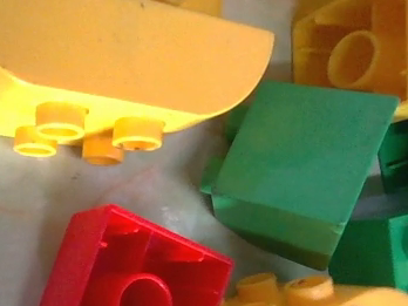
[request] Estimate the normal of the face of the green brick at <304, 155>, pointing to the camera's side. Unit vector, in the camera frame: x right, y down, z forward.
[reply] [-0.15, -0.50, -0.85]
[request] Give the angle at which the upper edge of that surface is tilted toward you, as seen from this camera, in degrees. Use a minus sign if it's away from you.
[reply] -29
